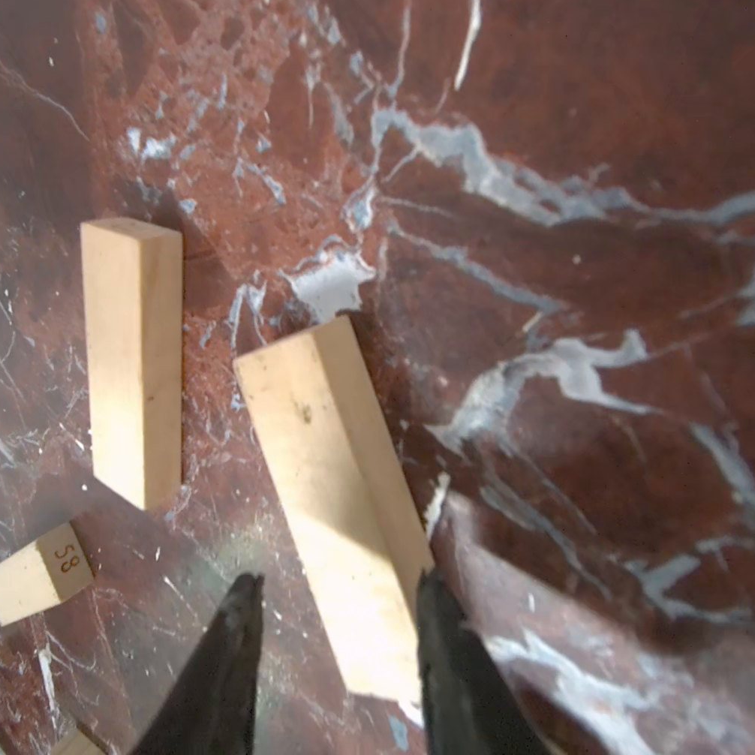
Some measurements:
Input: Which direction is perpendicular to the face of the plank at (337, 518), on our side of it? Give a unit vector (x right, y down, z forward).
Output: [-0.44, 0.29, -0.85]
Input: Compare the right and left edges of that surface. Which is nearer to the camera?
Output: Right.
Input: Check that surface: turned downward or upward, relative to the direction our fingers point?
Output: Up.
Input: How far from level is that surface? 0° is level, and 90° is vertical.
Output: 3 degrees.
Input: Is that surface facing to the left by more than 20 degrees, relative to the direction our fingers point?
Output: Yes.
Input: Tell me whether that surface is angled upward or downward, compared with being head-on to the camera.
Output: Down.
